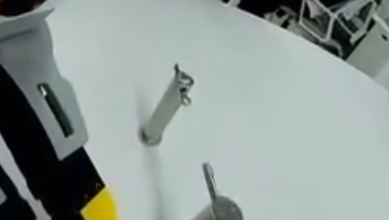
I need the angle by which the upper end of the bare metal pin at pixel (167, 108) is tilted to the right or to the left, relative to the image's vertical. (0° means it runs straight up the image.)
32° to the right
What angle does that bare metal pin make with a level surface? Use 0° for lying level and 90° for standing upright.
89°
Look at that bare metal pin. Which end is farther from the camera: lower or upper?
The lower end
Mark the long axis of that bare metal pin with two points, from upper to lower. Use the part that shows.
(190, 72) and (144, 144)
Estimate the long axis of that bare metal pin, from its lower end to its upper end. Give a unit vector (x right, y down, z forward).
[0.47, -0.65, -0.59]
